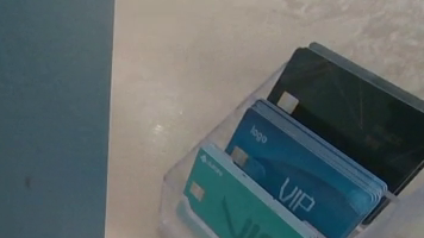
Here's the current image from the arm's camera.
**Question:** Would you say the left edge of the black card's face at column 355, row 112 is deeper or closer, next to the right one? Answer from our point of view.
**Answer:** deeper

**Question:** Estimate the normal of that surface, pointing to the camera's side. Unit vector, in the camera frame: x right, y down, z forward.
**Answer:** (-0.64, -0.06, -0.77)

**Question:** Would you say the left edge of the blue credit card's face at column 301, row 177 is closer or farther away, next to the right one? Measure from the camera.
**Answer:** farther away

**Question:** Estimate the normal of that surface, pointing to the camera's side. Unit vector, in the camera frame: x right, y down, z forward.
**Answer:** (-0.66, -0.02, -0.75)

